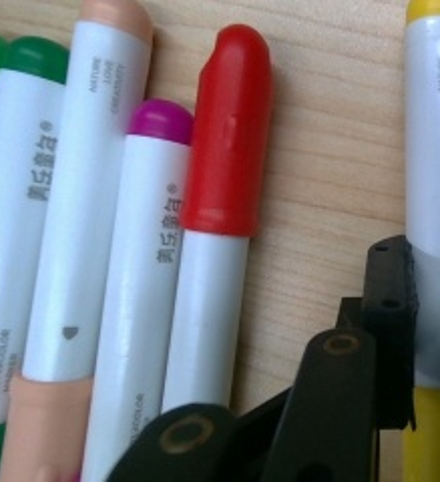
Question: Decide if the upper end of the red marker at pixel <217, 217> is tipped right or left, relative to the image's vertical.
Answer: right

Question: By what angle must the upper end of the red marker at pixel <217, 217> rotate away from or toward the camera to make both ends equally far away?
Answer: turn it away from the camera by 5 degrees

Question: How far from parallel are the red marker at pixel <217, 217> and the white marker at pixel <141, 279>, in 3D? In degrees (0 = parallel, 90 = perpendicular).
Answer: 2 degrees

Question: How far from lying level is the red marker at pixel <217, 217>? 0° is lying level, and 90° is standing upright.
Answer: 1 degree

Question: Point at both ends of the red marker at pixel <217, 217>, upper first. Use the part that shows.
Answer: <245, 26> and <190, 410>

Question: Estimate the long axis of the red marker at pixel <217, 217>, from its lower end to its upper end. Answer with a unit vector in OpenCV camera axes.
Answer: (0.13, -0.98, -0.12)

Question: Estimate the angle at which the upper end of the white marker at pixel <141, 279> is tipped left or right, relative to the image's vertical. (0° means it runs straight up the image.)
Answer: right by 7 degrees

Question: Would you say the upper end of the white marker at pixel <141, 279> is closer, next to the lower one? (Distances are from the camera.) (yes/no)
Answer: yes

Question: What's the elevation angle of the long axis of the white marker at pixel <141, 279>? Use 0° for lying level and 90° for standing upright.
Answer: 1 degree

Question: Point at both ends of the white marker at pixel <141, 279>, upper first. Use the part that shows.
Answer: <165, 101> and <116, 477>

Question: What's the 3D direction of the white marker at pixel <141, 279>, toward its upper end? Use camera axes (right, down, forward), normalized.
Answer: (0.12, -0.99, -0.08)

